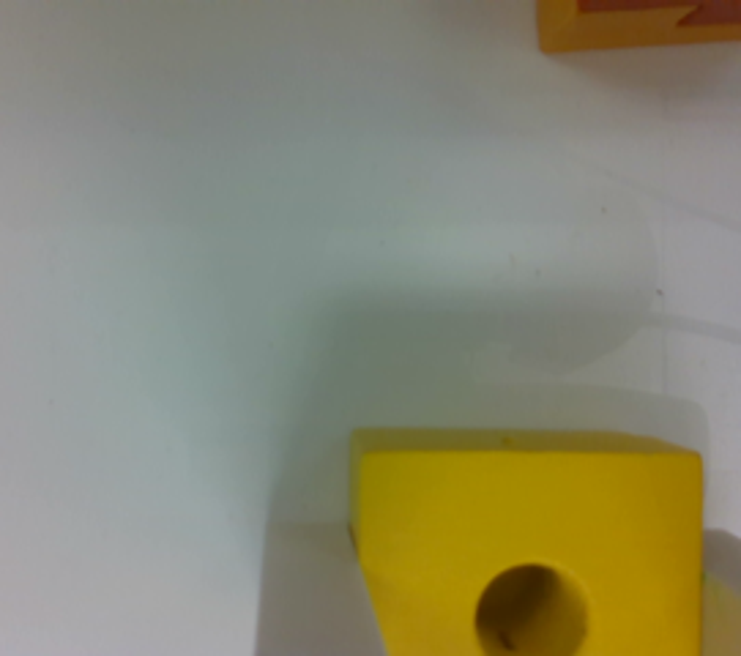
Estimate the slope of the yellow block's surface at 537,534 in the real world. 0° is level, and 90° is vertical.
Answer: 2°
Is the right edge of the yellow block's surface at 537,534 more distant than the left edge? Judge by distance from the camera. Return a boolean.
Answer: True
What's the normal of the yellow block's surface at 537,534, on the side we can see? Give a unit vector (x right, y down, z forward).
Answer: [0.07, 0.00, -1.00]
